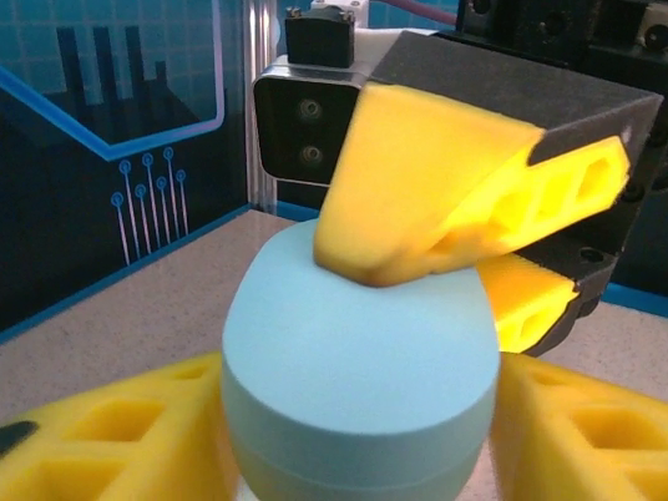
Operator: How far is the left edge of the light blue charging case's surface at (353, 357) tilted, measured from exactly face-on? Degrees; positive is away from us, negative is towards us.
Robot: -5
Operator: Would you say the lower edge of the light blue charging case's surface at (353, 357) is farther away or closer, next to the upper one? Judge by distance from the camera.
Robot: Closer.
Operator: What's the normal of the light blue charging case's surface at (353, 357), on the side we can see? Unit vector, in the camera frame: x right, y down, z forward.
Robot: x=0.04, y=-0.83, z=-0.56
